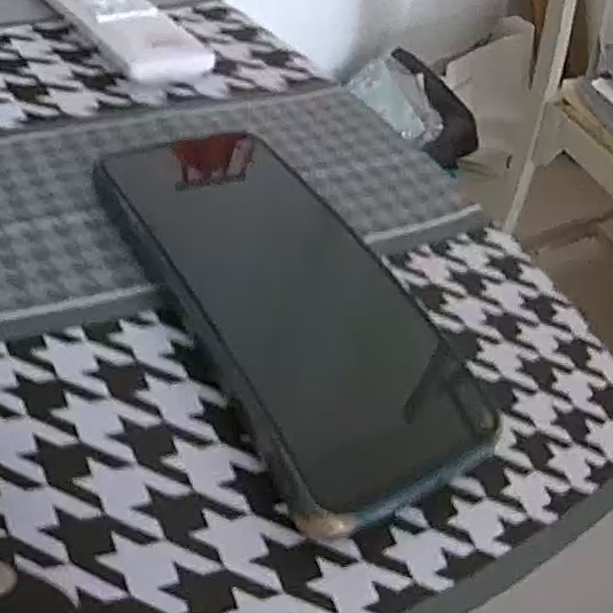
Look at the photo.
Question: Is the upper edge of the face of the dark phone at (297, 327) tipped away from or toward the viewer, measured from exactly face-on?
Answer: Away from the viewer

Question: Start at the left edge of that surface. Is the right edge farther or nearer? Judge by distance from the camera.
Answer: Farther

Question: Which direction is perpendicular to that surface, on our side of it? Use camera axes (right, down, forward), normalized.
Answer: [0.25, -0.72, -0.64]

